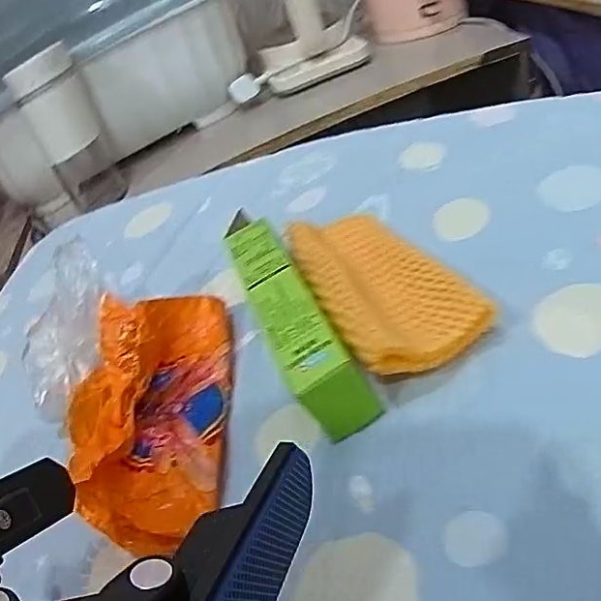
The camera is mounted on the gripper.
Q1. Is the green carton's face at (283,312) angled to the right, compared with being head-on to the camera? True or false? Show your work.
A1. Normal (right, down, forward): x=-0.43, y=-0.68, z=-0.59
Result: false

